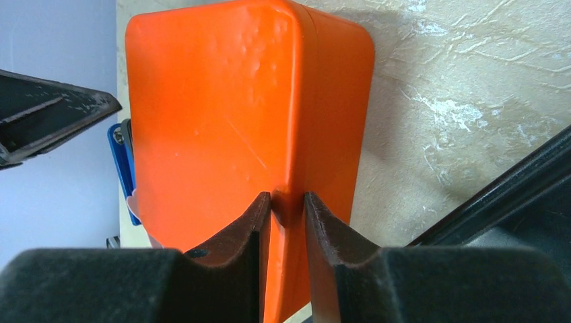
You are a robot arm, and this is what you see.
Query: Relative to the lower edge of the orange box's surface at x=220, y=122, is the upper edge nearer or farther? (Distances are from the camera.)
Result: nearer
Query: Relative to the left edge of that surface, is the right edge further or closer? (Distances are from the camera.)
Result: closer
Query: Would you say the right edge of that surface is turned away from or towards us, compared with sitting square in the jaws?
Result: towards us
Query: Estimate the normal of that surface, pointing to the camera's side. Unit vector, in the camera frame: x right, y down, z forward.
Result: x=-0.68, y=0.18, z=-0.71
